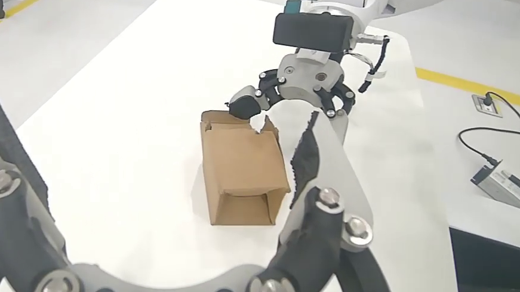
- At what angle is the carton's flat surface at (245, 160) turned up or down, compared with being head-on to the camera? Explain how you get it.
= Normal (right, down, forward): [0.21, -0.60, -0.77]
Result: 35° up.
